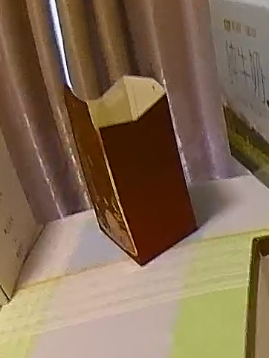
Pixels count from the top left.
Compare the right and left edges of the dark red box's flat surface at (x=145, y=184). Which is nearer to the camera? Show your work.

Normal (right, down, forward): (0.45, 0.28, -0.85)
Result: Left.

